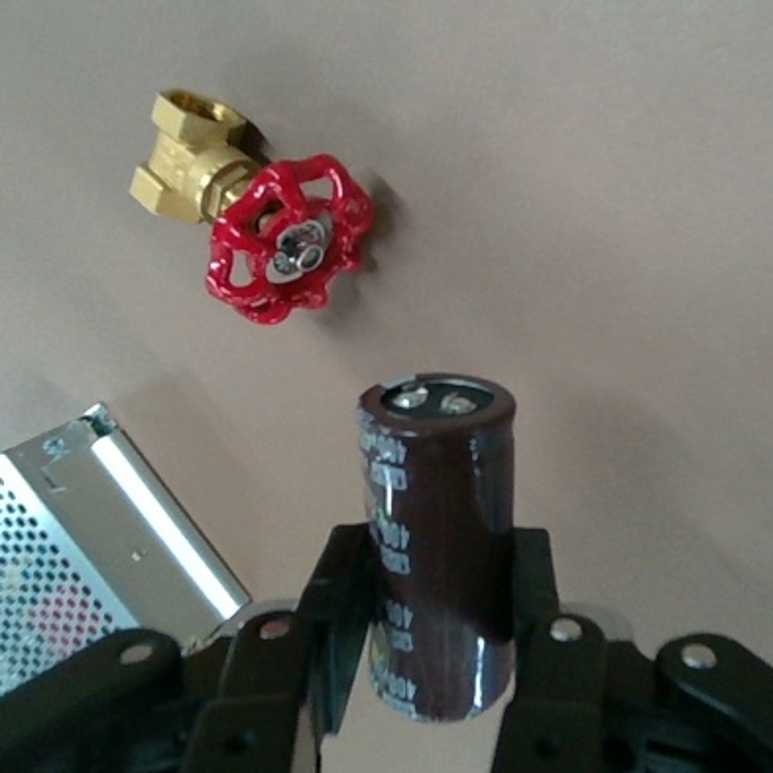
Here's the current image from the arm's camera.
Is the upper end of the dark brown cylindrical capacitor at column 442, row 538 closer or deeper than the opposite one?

Closer

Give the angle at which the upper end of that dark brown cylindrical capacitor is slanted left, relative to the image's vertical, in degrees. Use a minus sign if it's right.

3

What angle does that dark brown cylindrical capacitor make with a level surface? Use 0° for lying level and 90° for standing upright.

2°

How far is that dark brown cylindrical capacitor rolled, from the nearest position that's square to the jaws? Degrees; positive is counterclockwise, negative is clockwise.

1

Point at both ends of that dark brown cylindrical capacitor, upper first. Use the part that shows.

column 434, row 373 and column 450, row 722

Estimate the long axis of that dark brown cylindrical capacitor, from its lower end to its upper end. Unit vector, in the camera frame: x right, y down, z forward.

(-0.06, -0.95, -0.30)

